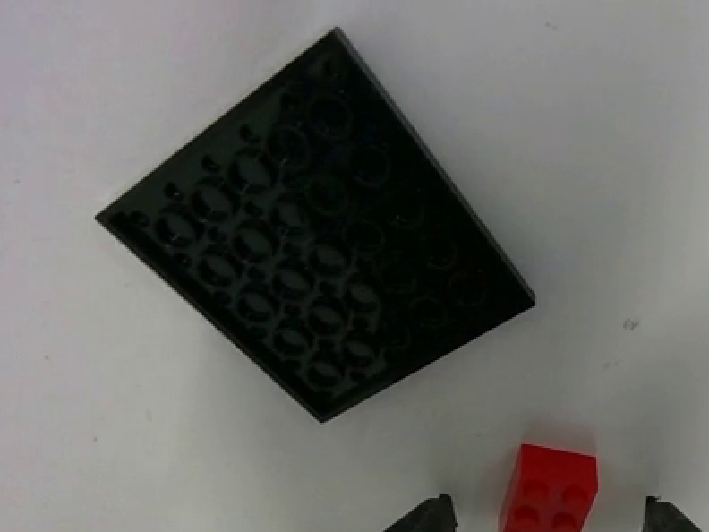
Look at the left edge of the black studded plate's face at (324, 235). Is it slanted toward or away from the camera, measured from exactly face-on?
away from the camera

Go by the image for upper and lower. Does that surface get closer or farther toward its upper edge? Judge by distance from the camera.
closer

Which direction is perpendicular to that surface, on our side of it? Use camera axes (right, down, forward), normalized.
[-0.23, 0.45, -0.86]

